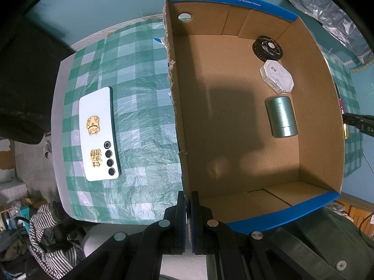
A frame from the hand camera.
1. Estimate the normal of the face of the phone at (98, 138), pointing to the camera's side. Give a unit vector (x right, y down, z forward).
[0.01, -0.05, -1.00]
